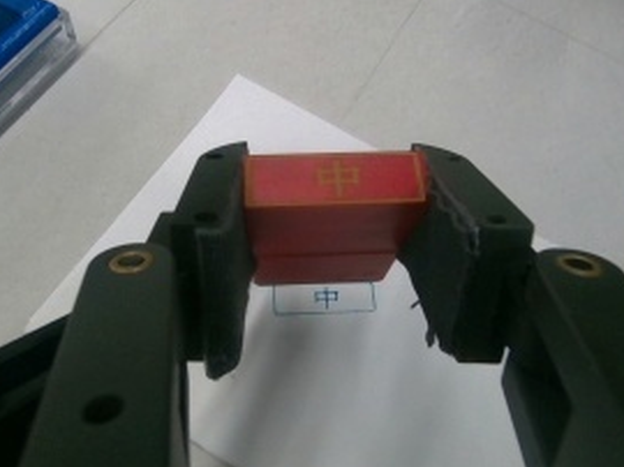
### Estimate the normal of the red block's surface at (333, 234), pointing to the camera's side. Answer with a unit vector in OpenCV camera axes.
(0.06, 0.90, -0.42)

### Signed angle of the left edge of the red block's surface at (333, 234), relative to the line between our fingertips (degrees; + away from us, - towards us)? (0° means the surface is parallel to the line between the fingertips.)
-3

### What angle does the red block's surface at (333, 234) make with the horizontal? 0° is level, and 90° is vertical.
89 degrees

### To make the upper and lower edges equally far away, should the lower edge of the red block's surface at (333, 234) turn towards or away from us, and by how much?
Turn it 65 degrees towards us

